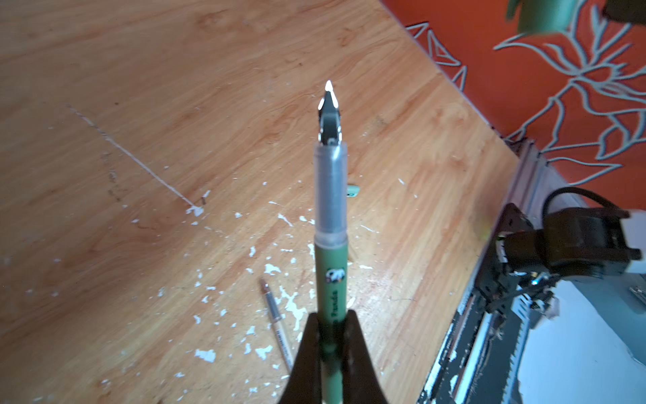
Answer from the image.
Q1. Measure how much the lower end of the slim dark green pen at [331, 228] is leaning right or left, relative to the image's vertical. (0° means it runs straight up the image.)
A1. 0°

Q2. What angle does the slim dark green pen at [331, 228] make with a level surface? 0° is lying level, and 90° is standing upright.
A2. 29°

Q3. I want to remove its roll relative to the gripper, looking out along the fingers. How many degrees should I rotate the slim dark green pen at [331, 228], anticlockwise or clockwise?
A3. Turn it clockwise by 1°

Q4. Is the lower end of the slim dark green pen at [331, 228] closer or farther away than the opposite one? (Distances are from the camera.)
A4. Farther away

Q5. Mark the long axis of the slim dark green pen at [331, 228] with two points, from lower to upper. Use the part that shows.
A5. [333, 403] and [330, 80]

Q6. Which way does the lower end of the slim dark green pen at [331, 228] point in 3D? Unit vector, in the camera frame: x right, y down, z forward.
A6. (0.02, 0.97, 0.25)

